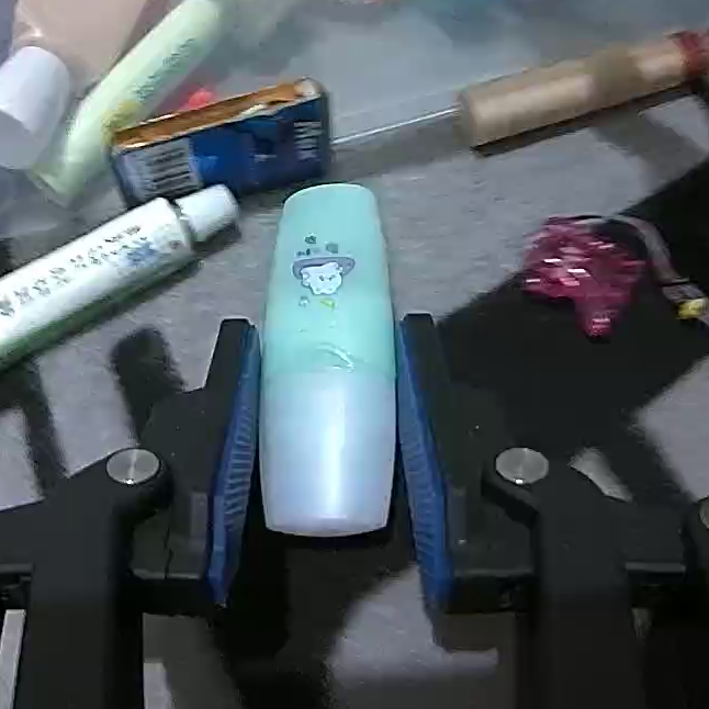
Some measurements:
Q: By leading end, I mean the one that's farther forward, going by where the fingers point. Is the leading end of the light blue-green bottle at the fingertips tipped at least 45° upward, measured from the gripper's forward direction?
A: No.
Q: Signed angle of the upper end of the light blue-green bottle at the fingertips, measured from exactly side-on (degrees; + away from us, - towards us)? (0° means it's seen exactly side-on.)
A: 27
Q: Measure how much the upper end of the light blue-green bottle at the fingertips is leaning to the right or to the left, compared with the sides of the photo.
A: 0°.
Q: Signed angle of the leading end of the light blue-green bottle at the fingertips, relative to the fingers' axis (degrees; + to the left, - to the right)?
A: 0
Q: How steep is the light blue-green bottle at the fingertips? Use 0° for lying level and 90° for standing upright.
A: 0°.
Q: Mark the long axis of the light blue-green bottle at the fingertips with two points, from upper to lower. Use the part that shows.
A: column 327, row 184 and column 324, row 536
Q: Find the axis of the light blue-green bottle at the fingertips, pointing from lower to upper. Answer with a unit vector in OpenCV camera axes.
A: (-0.02, -0.90, 0.43)
